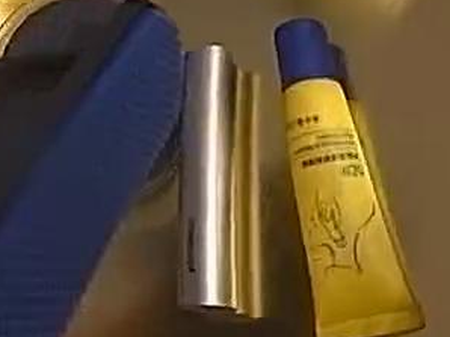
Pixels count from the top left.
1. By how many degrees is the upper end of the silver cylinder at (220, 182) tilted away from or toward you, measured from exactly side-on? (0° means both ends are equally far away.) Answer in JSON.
{"direction": "away", "degrees": 17}
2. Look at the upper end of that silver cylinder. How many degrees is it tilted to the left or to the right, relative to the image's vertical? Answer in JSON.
{"direction": "left", "degrees": 1}
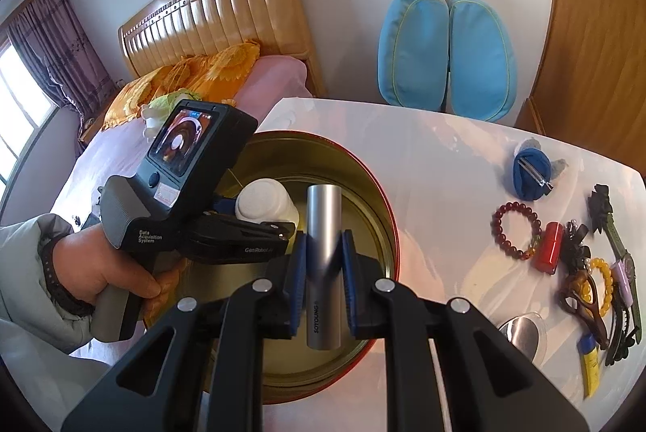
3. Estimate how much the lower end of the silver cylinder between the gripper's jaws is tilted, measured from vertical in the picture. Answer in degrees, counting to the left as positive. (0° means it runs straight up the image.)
-1
